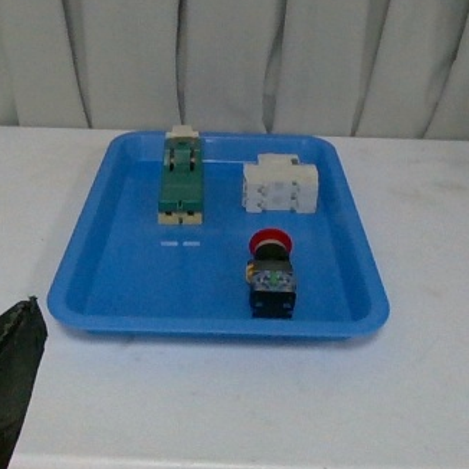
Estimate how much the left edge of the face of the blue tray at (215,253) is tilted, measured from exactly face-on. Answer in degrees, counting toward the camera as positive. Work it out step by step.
Normal (right, down, forward): (0.03, -0.81, -0.59)
Result: 2
